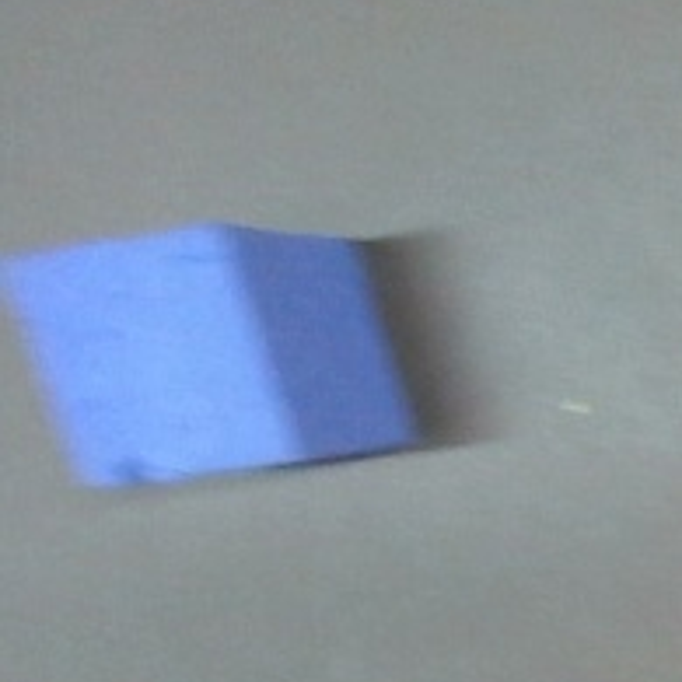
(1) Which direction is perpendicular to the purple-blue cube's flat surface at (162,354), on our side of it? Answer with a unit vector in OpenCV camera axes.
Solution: x=-0.53, y=0.07, z=-0.84
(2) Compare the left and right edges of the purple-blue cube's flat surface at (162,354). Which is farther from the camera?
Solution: The left edge.
